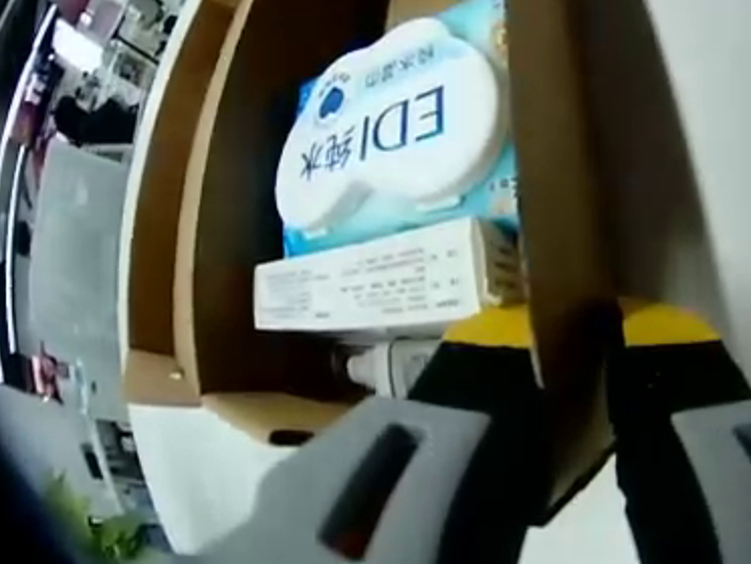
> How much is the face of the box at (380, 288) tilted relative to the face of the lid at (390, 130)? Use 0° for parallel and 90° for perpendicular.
0°
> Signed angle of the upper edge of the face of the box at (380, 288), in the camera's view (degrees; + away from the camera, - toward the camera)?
6
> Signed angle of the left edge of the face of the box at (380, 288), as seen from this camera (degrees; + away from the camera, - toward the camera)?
44
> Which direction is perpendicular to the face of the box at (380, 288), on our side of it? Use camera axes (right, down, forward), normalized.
x=-0.70, y=-0.09, z=-0.71
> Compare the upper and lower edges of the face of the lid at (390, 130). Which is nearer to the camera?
the lower edge
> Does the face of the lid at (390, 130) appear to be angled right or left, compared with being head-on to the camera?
left
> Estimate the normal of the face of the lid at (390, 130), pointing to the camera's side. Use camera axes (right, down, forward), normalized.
x=-0.70, y=-0.09, z=-0.71
